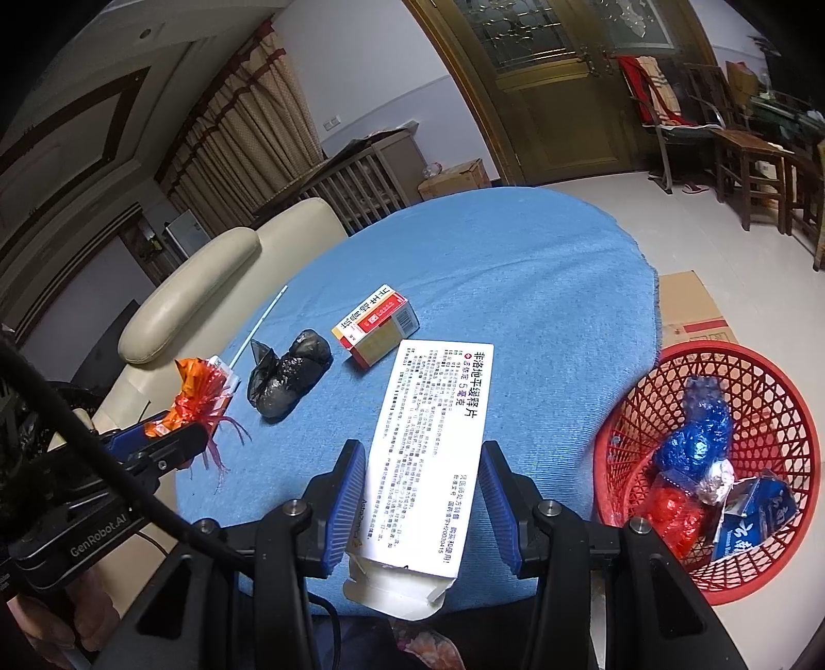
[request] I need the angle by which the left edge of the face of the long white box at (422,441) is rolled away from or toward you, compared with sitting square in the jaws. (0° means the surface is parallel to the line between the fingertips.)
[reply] away by 13°
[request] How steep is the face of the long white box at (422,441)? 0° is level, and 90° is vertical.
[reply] 18°
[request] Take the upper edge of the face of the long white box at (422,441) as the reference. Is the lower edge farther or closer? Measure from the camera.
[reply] closer
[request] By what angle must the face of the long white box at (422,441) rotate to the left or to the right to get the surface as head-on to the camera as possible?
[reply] turn it right by 13°
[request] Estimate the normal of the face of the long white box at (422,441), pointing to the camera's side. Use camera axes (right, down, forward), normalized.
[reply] x=-0.23, y=-0.63, z=-0.74
